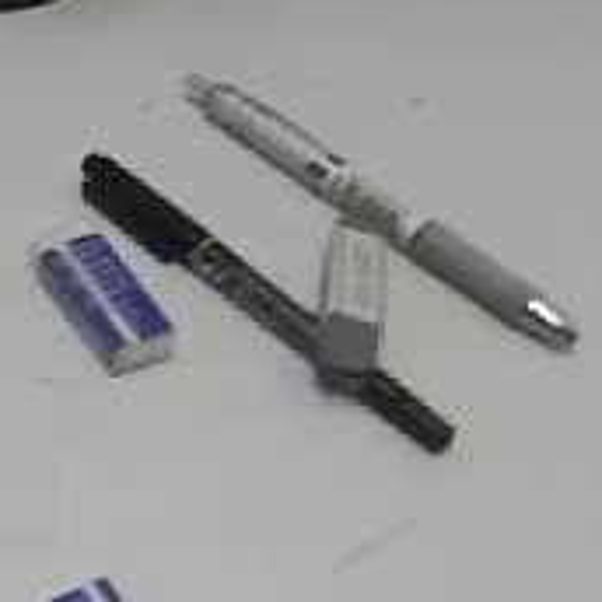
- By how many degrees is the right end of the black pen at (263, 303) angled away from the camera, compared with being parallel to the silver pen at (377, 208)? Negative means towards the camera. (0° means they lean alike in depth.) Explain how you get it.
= Ends: right (449, 446); left (82, 164)
Axis, left to right (right, down, forward): [0.74, 0.57, -0.36]
Other ends: right (575, 342); left (186, 79)
Other axis, left to right: [0.75, 0.56, -0.35]
Result: -1
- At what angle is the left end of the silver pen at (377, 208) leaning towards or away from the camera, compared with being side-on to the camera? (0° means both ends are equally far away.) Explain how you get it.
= Ends: left (186, 79); right (575, 342)
Axis, right to left (right, down, forward): [-0.75, -0.56, 0.35]
Result: away by 20 degrees
